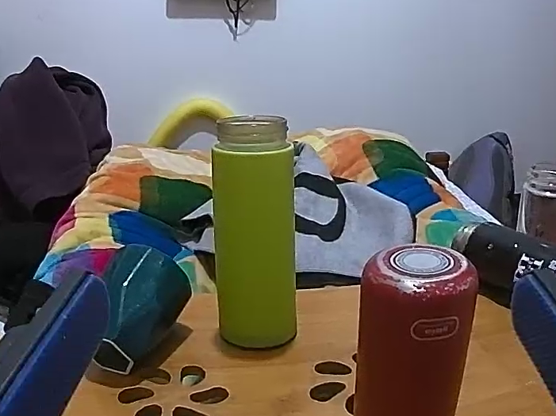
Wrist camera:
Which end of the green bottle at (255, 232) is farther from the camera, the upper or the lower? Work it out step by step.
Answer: Ends: lower (258, 348); upper (254, 116)
Axis, upper to lower (right, down, forward): [0.00, 0.95, 0.30]
Result: the lower end
